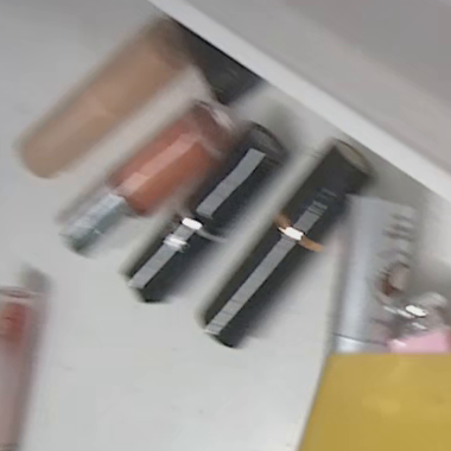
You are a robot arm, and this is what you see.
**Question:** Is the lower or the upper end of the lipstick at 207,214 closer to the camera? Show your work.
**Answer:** Ends: upper 273,135; lower 138,296
Axis, lower to upper (right, down, forward): [0.61, -0.68, -0.40]
Result: upper

